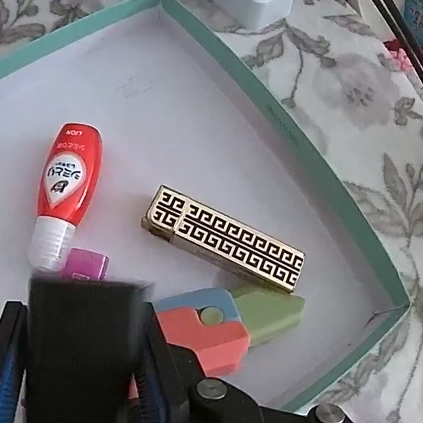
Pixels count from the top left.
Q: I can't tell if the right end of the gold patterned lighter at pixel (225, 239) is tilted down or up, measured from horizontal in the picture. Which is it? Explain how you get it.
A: Ends: right (300, 277); left (150, 202)
Result: down
